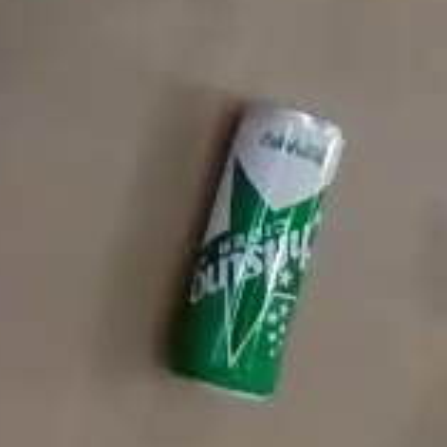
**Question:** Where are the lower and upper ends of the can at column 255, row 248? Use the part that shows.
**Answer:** column 216, row 388 and column 301, row 110

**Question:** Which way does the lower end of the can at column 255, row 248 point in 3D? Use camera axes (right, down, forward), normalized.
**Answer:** x=-0.30, y=0.95, z=0.04

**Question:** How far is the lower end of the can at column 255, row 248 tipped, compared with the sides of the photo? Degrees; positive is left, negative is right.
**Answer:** 17

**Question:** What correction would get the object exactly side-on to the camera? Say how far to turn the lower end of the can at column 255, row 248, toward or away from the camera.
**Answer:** turn it 3° toward the camera

